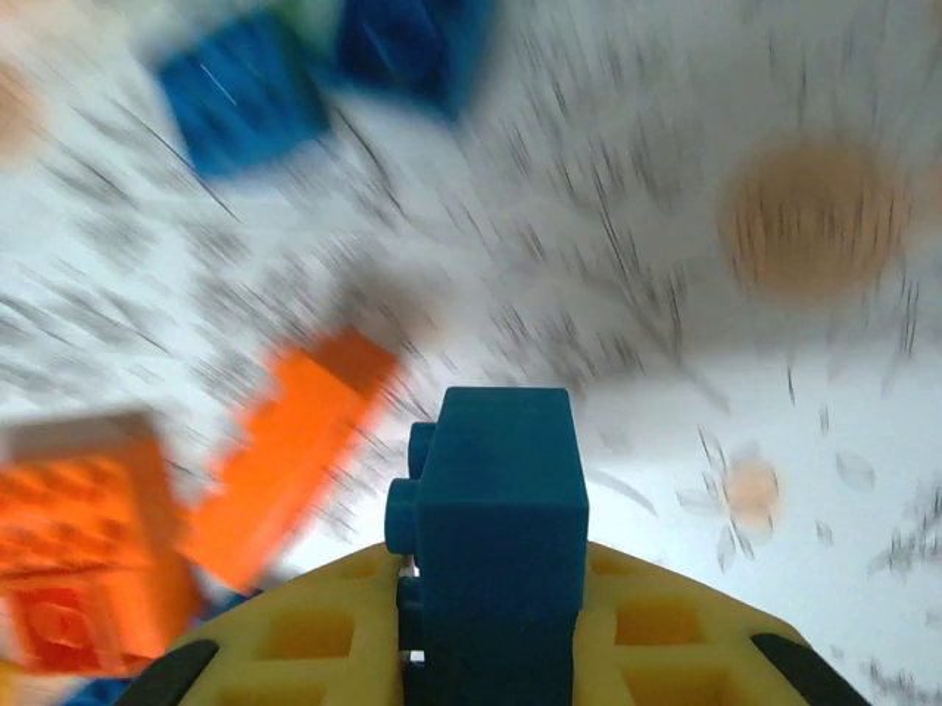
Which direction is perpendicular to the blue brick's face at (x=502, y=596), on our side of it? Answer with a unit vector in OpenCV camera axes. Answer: (-0.05, 0.23, -0.97)
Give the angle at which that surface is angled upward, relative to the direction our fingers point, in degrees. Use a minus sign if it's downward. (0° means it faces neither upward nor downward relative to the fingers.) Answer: 12
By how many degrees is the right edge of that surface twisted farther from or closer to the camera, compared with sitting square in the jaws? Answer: closer by 3 degrees
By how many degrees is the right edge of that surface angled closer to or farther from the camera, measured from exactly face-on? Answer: closer by 1 degree
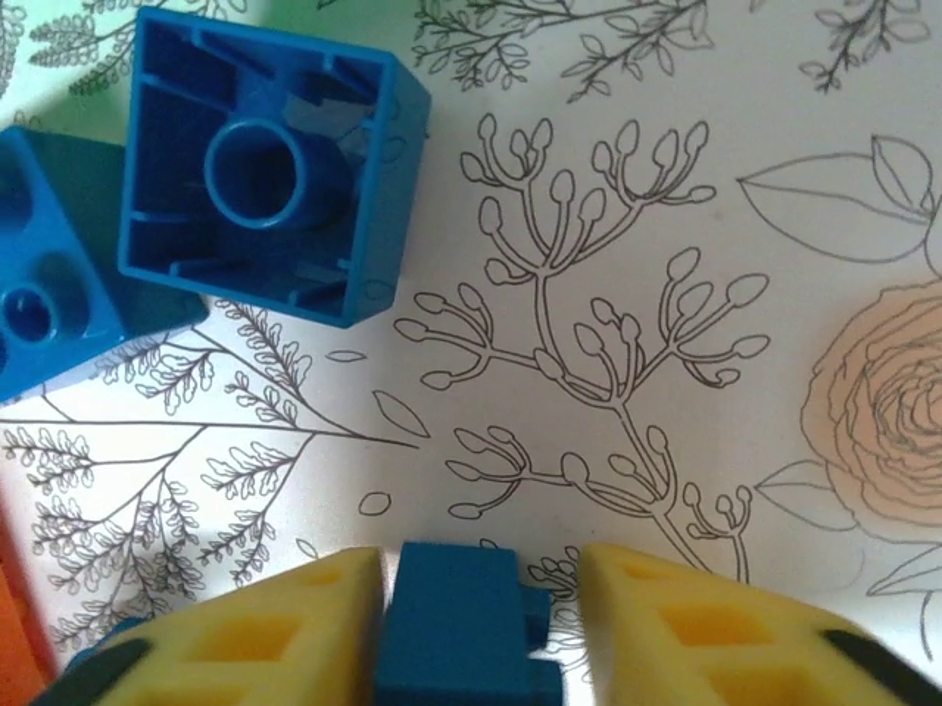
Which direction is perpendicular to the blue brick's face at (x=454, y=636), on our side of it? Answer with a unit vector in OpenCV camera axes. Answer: (0.02, -0.96, -0.27)
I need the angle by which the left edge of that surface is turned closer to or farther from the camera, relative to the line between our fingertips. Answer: closer by 2 degrees
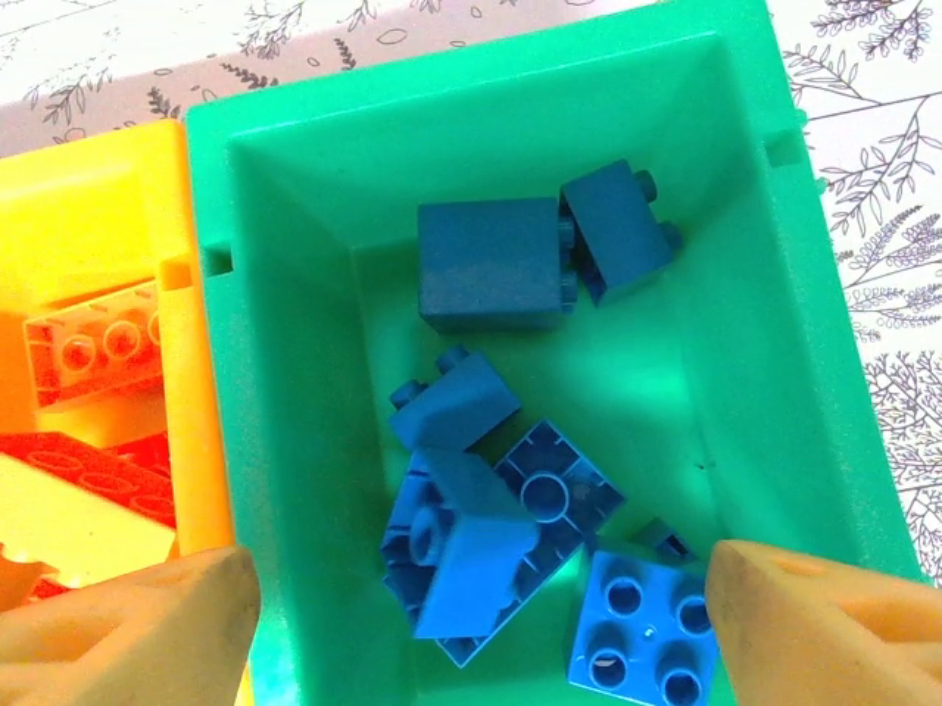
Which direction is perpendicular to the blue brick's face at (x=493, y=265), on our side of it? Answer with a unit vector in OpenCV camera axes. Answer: (-0.10, -0.09, -0.99)
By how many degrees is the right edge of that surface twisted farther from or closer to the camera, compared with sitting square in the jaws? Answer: closer by 6 degrees
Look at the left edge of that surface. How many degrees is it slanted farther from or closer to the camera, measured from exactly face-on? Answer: farther by 4 degrees
